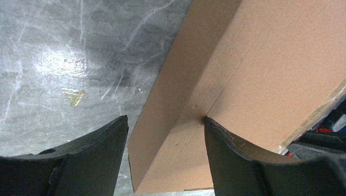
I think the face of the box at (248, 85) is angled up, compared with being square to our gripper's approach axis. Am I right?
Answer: Yes.
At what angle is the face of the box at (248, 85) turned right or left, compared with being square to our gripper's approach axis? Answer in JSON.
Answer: {"direction": "right", "degrees": 19}
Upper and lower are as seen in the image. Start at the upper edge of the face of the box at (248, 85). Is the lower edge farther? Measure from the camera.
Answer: Yes.
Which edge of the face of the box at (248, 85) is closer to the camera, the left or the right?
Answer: The left edge.
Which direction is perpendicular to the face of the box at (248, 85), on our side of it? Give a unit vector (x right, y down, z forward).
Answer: (0.32, 0.55, -0.77)
